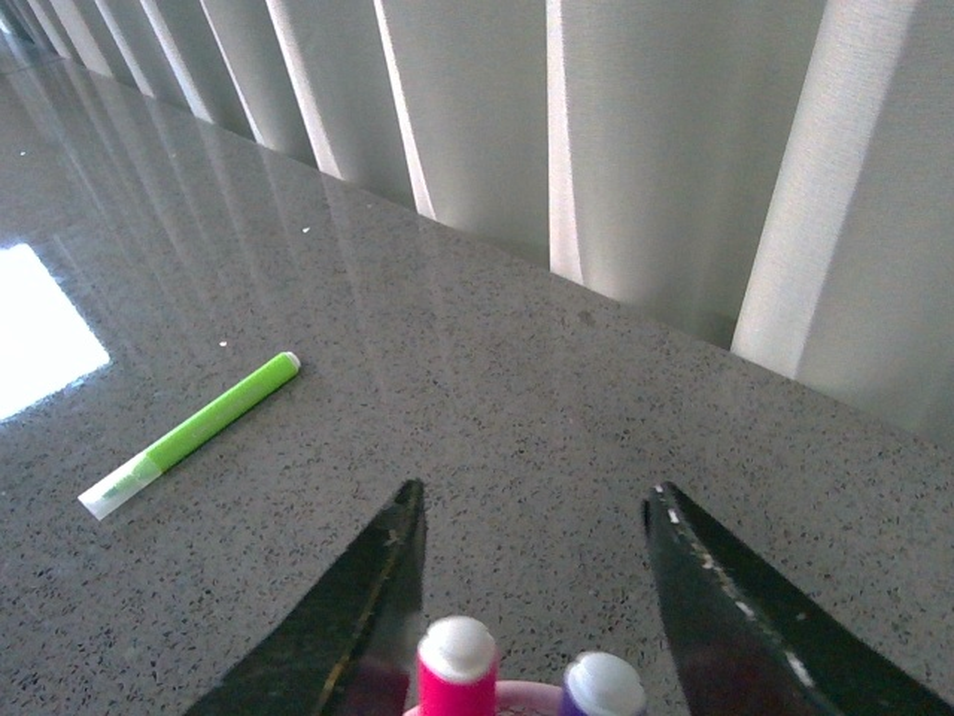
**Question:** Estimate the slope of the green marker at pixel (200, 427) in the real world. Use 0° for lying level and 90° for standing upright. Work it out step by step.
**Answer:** Ends: right (296, 356); left (88, 510)
Axis, left to right (right, down, forward): (0.64, -0.58, 0.50)
Up: (-0.12, -0.74, -0.67)
Result: 1°

